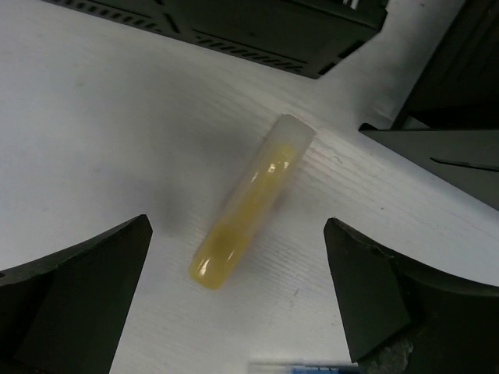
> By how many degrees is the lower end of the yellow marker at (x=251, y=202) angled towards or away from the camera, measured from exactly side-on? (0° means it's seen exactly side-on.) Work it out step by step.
Ends: lower (x=203, y=286); upper (x=298, y=119)
Axis, upper to lower (right, down, forward): [-0.49, 0.87, 0.06]
Result: 6° away from the camera
